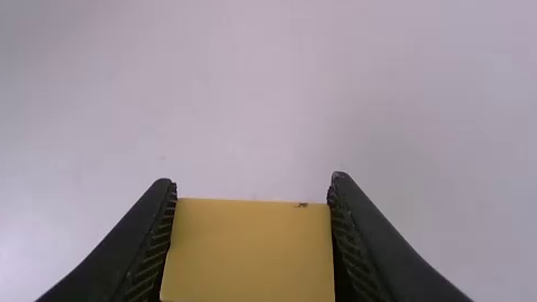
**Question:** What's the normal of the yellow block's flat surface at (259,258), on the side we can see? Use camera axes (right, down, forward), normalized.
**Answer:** x=0.00, y=-0.45, z=-0.89

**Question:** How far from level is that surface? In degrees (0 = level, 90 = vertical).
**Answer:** 32°.

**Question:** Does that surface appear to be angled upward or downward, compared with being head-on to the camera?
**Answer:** Up.

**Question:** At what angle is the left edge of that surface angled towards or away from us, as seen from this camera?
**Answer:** Away by 1°.

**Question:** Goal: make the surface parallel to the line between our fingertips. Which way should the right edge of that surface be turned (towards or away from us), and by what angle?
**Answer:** Turn it away from us by 2°.

